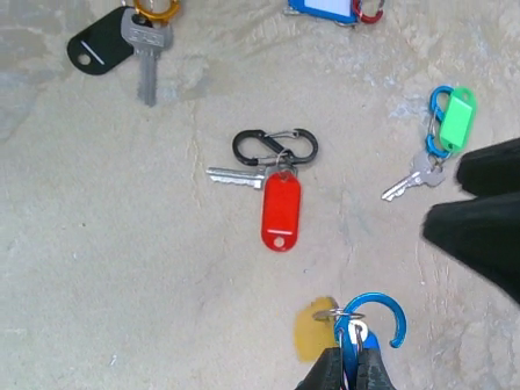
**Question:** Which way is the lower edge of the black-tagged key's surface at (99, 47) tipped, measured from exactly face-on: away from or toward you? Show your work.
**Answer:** Normal (right, down, forward): [0.12, -0.13, -0.98]
Result: toward me

